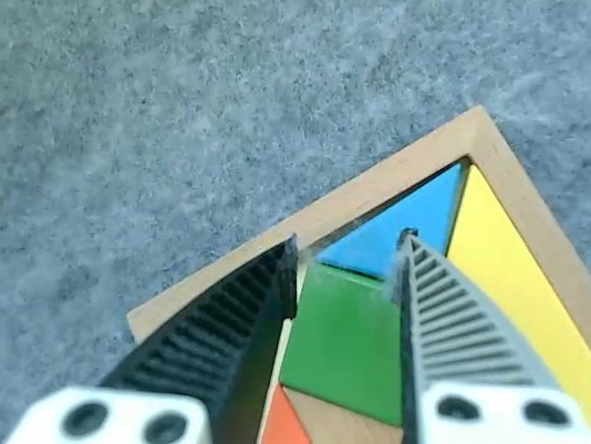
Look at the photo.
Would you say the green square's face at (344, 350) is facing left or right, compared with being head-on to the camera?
left
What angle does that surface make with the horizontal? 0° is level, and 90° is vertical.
1 deg
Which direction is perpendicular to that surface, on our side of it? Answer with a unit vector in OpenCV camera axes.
x=-0.24, y=0.05, z=-0.97
